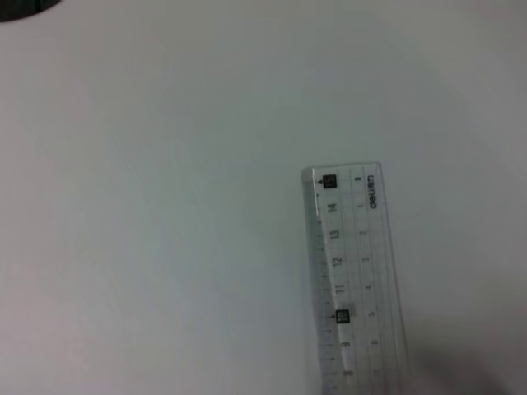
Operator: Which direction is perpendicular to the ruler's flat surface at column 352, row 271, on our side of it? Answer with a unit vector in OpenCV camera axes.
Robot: (-0.07, -0.01, -1.00)
